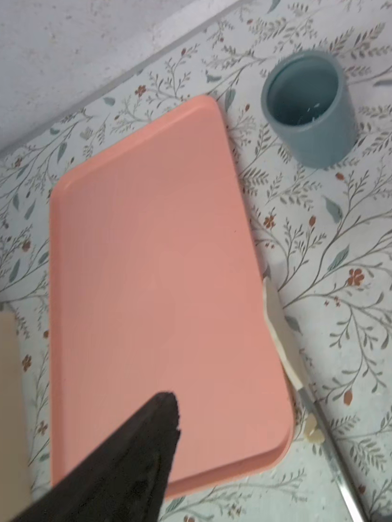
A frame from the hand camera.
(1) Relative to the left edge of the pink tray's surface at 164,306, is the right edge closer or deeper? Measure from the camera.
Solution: Closer.
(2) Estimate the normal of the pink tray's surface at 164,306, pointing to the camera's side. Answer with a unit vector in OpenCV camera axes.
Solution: [-0.60, -0.20, -0.77]
